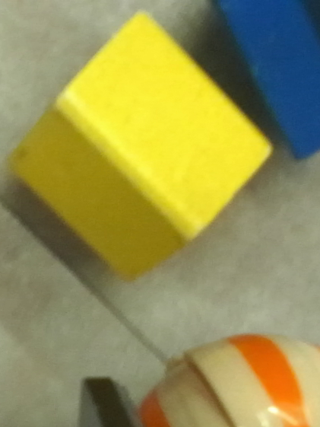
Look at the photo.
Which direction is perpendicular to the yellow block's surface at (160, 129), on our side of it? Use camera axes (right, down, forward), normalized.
x=0.34, y=-0.16, z=-0.93
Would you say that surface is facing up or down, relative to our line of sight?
Up
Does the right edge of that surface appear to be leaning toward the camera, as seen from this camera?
No
